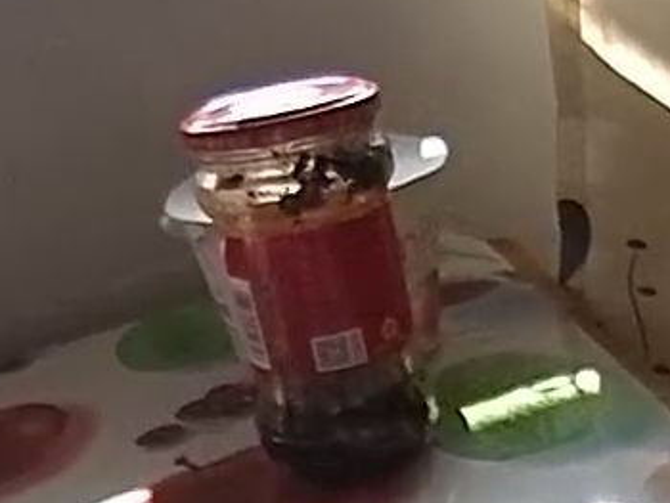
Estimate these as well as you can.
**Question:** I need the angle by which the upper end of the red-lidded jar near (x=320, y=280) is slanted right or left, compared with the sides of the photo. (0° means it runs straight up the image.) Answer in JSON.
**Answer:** {"direction": "left", "degrees": 10}

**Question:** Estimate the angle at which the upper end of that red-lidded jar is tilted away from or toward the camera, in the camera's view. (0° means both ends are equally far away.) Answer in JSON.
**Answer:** {"direction": "toward", "degrees": 19}

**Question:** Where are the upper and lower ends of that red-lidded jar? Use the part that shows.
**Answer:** (x=285, y=81) and (x=353, y=481)

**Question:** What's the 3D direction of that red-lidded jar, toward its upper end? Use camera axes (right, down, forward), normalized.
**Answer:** (-0.15, -0.95, -0.29)

